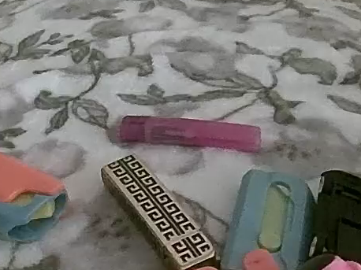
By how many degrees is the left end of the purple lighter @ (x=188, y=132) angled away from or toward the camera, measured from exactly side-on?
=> 1 degree away.
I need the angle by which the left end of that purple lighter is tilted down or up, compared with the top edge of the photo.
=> 5 degrees up.
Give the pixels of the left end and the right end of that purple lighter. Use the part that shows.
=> (x=115, y=129) and (x=262, y=141)
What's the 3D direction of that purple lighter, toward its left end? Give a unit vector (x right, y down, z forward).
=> (-1.00, -0.06, 0.04)
